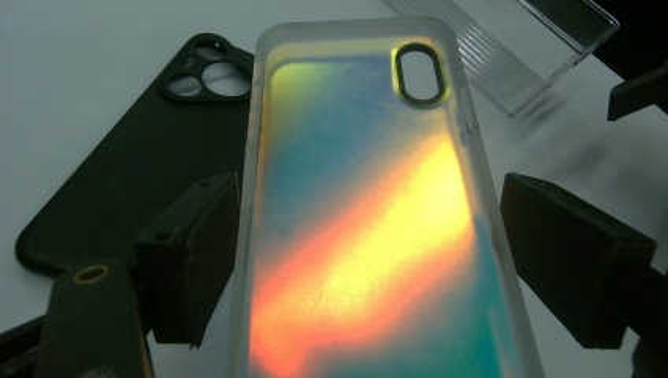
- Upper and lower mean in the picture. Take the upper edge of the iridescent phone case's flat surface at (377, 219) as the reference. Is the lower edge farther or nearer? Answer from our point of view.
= Nearer
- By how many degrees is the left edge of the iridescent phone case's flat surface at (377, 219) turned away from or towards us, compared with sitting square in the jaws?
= 0 degrees
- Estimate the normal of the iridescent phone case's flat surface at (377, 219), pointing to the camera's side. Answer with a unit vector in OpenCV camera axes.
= x=0.00, y=-0.44, z=-0.90
